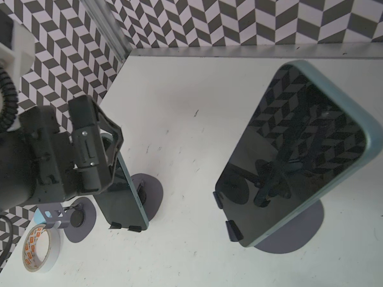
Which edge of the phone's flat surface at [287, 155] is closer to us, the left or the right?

Right

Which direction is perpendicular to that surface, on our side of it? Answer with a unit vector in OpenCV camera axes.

[-0.91, 0.18, -0.38]

